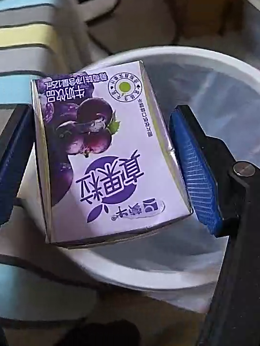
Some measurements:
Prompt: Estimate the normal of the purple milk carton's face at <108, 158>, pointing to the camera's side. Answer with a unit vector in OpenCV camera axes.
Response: x=0.02, y=-0.26, z=-0.96

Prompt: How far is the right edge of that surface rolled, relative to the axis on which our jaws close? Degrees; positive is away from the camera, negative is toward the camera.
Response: -4

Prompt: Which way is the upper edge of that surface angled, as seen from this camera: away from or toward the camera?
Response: Away.

